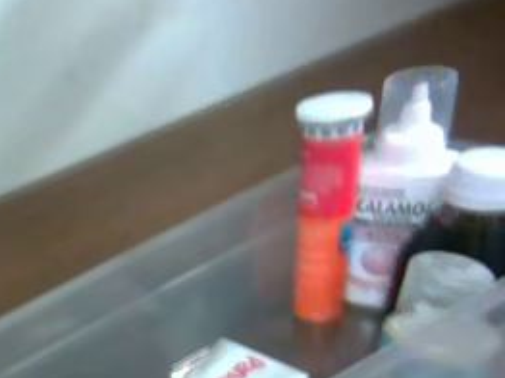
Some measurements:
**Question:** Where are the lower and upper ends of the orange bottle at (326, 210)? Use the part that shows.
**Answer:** (317, 321) and (336, 92)

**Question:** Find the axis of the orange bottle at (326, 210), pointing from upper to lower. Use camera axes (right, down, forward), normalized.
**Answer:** [0.02, 0.90, 0.44]

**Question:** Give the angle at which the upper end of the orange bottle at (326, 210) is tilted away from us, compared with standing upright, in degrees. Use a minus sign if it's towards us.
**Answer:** 2

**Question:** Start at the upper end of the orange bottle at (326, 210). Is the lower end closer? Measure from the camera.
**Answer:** nope

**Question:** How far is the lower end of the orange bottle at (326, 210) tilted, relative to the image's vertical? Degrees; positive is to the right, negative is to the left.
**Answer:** -5

